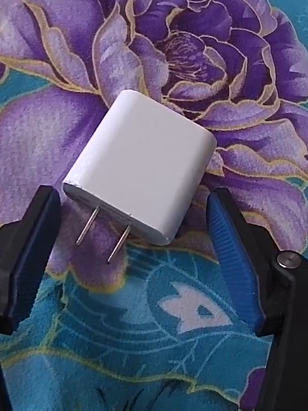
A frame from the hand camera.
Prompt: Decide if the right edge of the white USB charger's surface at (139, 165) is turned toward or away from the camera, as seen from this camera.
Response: Away.

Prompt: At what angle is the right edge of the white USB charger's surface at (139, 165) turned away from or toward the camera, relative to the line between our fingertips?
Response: Away by 7 degrees.

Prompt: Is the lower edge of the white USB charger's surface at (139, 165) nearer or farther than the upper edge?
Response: Nearer.

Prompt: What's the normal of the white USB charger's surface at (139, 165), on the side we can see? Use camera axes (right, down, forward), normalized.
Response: [0.20, -0.18, -0.96]

